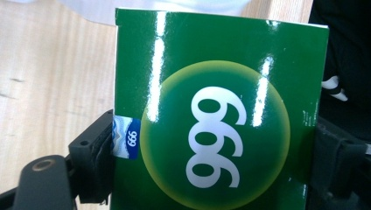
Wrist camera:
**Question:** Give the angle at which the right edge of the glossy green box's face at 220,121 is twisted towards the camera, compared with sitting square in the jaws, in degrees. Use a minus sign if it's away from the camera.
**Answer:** 2

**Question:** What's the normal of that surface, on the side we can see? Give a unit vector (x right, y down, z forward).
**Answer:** [-0.03, 0.06, -1.00]

